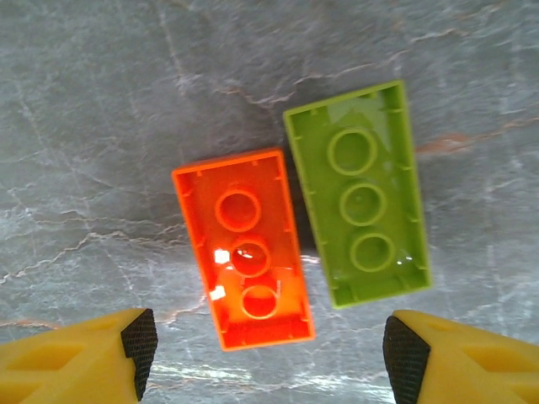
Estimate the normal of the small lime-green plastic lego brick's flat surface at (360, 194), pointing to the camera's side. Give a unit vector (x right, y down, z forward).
[-0.01, 0.27, -0.96]
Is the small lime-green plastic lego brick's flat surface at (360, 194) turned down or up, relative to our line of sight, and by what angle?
down by 15°
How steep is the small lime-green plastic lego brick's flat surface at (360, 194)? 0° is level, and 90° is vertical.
2°
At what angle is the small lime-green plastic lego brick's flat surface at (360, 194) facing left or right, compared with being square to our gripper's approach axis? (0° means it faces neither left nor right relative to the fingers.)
0°
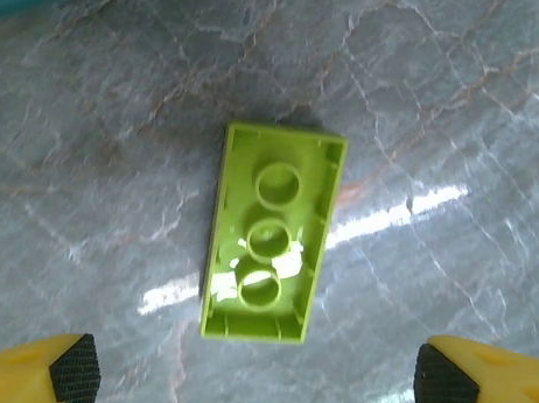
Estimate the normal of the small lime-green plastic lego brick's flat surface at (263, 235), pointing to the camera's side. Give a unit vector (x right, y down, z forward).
[0.12, 0.34, -0.93]
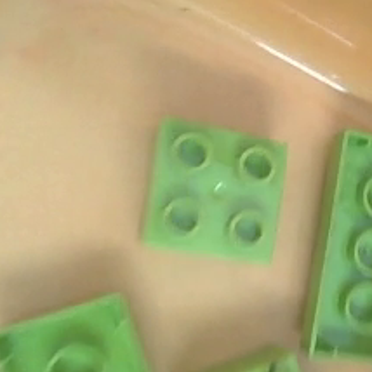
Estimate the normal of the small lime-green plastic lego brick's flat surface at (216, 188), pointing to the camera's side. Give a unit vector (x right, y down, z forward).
[0.09, -0.07, -0.99]
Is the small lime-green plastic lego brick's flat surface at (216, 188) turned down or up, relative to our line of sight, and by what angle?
up by 4°
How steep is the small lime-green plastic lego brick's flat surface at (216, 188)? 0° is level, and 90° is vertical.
2°
